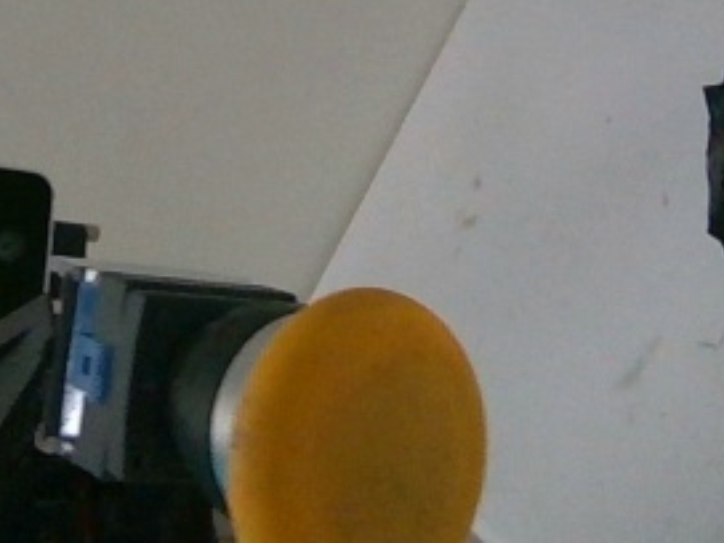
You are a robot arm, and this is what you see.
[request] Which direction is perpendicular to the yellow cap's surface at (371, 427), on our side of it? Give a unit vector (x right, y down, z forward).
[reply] [0.46, 0.10, -0.88]
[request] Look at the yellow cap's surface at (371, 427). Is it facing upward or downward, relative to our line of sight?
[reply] Down
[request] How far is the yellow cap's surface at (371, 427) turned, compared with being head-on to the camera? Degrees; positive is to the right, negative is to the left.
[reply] 28
